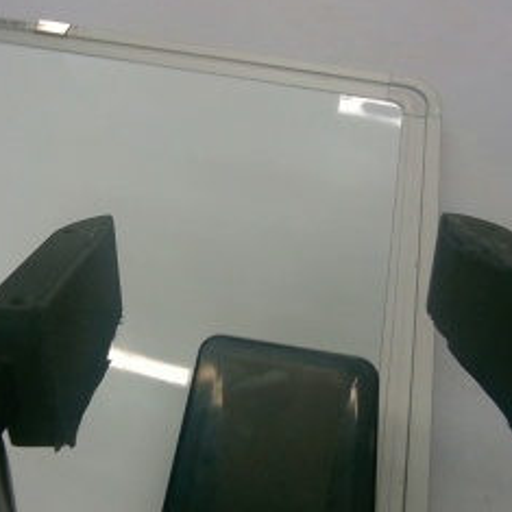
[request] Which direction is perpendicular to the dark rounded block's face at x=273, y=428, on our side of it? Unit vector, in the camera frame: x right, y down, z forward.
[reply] x=0.02, y=-0.52, z=-0.85
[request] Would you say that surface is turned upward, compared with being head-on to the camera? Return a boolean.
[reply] true
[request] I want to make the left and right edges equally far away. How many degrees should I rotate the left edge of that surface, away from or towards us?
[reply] turn it away from us by 3°
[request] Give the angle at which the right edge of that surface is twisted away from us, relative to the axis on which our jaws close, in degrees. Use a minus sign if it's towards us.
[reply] -1
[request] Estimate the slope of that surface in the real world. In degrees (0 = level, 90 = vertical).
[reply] 1°
